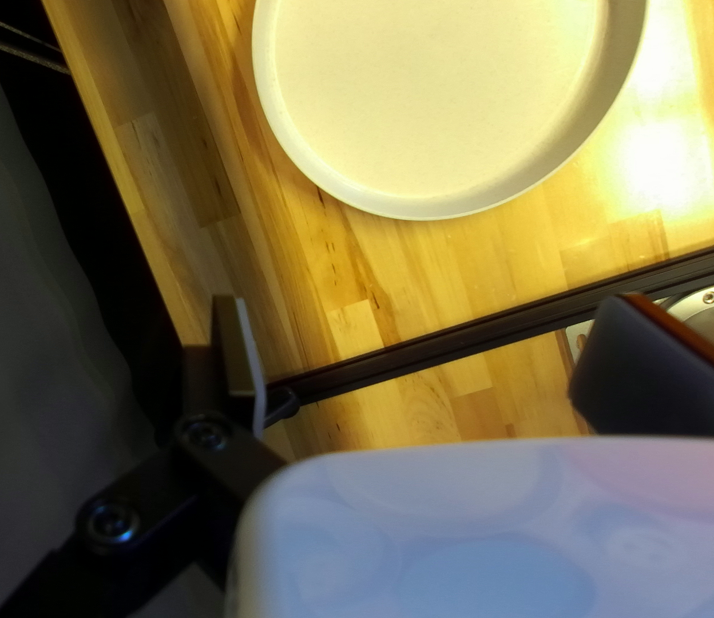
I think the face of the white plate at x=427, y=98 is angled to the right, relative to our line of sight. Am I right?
Yes.
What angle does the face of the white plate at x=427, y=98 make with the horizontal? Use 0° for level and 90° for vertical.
2°.
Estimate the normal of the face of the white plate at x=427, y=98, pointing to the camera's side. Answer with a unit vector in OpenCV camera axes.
[0.16, 0.25, -0.96]
